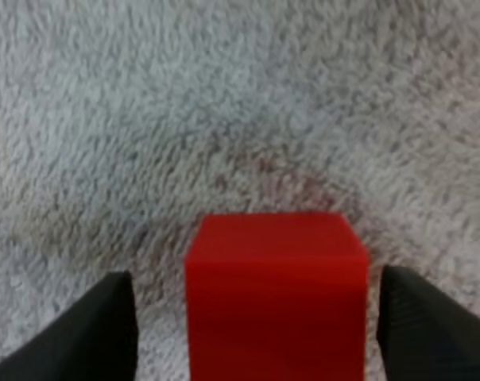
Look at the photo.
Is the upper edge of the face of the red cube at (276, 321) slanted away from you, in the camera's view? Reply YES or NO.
NO
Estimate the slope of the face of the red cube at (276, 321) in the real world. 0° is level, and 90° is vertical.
3°
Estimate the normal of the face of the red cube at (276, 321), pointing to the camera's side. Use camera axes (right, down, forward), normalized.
[-0.03, 0.23, -0.97]
